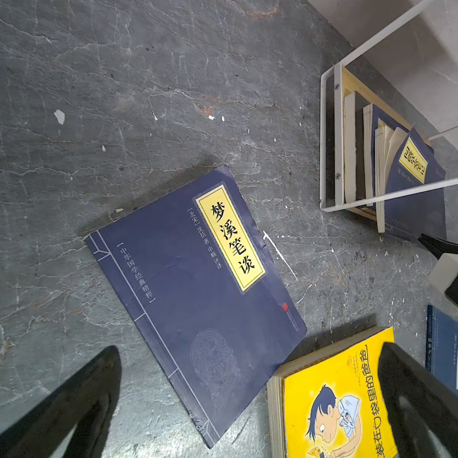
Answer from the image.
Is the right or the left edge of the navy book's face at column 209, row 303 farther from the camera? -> right
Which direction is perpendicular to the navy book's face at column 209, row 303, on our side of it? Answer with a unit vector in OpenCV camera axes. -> [0.46, -0.10, -0.88]
